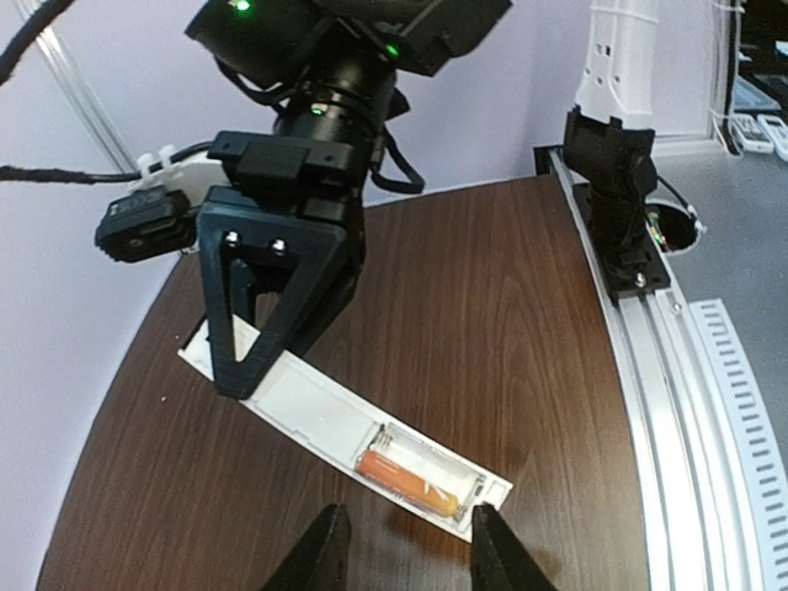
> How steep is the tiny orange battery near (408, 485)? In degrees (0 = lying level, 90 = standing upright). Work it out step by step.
Ends: left (361, 458); right (457, 510)
Axis, right to left (right, down, forward): [-0.86, -0.50, 0.10]
Up: [-0.32, -0.66, -0.68]
Result: 33°
